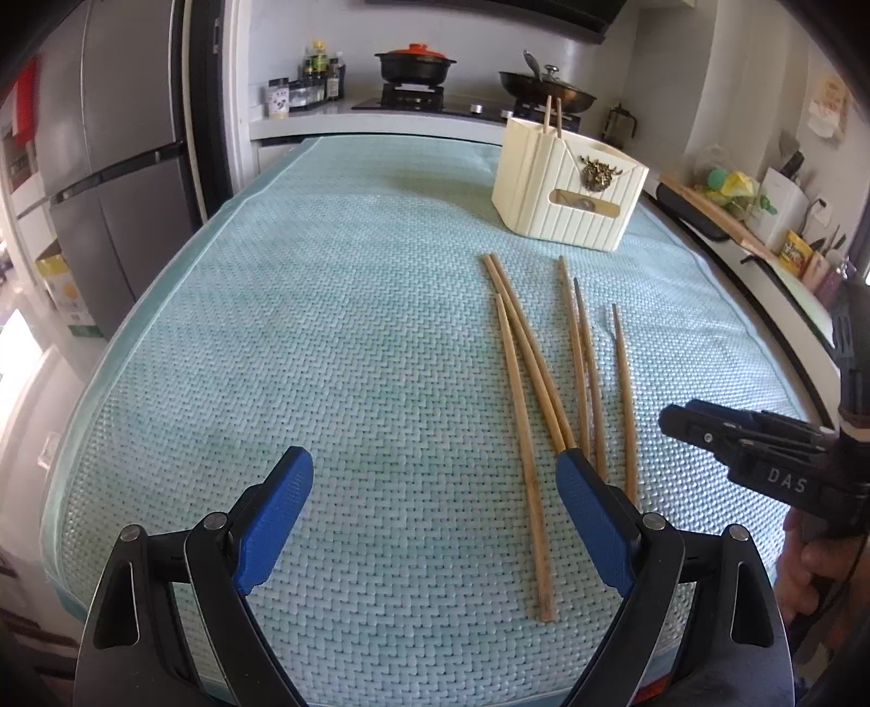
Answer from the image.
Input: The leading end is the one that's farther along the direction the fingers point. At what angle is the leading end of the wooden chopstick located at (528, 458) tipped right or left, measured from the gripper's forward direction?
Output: 1° right
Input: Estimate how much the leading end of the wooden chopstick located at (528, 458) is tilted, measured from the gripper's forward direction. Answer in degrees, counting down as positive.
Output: -32
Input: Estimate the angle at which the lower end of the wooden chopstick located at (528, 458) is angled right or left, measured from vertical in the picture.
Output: 9° right
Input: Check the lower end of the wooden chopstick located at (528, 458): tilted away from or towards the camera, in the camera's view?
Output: Towards
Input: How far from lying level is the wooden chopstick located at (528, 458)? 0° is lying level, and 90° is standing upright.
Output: 1°
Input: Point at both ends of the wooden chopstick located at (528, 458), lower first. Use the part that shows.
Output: (546, 622) and (496, 293)
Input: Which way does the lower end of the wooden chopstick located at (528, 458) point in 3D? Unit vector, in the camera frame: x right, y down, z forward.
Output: [0.00, 0.73, -0.69]
